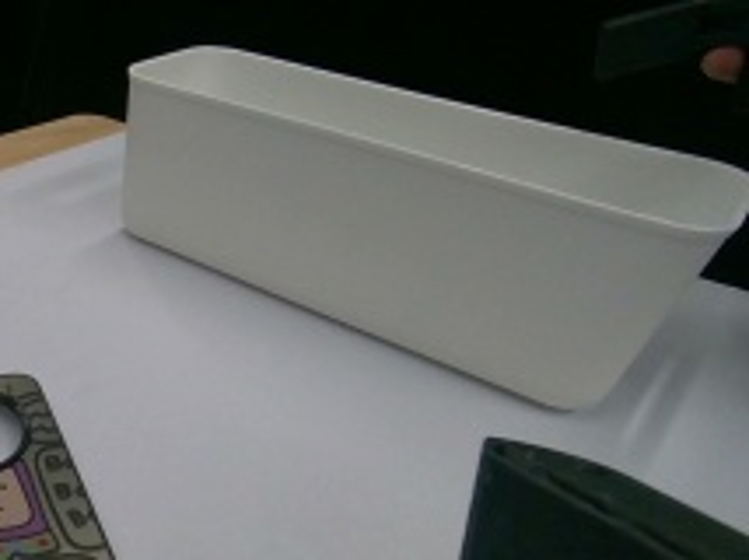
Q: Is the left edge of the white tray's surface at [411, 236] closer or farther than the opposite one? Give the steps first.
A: Normal (right, down, forward): x=-0.37, y=0.37, z=-0.85
Result: Farther
